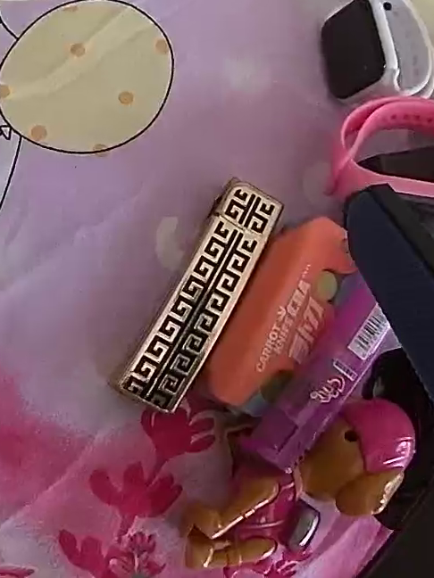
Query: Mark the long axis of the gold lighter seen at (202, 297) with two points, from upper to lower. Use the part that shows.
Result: (256, 187) and (142, 404)
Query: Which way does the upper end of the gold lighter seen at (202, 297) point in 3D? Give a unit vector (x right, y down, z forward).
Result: [0.42, -0.88, 0.24]
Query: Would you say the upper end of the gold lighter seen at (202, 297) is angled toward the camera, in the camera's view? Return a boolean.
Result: false
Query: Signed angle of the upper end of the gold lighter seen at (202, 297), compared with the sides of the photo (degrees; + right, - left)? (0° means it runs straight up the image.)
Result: 28
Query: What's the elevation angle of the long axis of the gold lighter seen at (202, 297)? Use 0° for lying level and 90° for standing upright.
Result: 2°
